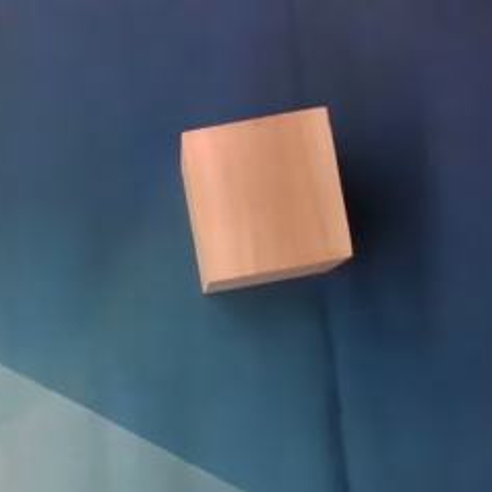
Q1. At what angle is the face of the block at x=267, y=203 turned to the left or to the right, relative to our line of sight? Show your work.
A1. Normal (right, down, forward): (0.04, -0.12, -0.99)
Result: Right by 4°.

